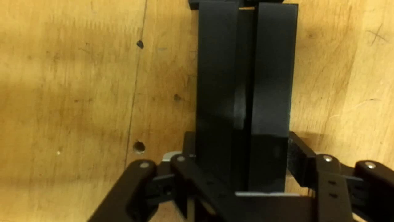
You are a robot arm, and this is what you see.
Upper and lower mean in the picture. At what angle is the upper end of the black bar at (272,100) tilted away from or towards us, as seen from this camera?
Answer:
towards by 4°
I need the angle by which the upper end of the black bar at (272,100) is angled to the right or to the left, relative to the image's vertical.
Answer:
right by 4°
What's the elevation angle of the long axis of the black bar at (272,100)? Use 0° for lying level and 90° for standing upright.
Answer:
2°
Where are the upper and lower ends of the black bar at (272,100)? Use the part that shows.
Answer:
(279,1) and (265,193)
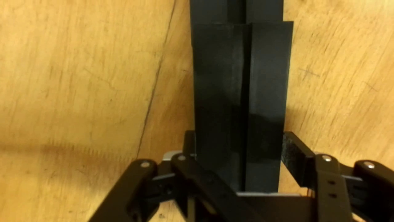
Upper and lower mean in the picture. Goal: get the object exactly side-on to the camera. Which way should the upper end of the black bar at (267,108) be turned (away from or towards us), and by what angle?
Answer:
turn it away from us by 15°
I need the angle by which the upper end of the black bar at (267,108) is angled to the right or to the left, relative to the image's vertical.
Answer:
right by 4°
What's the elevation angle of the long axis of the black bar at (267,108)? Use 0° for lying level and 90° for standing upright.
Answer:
4°
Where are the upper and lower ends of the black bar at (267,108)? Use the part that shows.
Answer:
(274,21) and (261,193)
